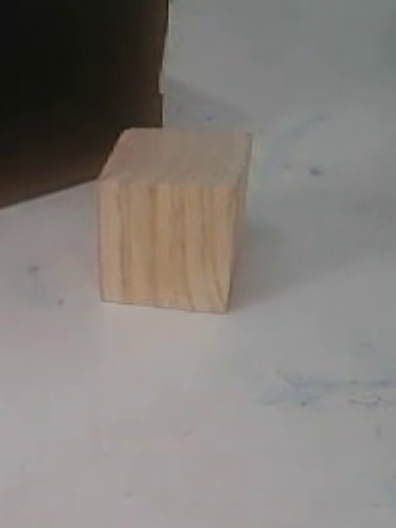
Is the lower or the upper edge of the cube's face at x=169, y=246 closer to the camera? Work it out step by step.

Normal (right, down, forward): [-0.12, 0.42, -0.90]
Result: the upper edge

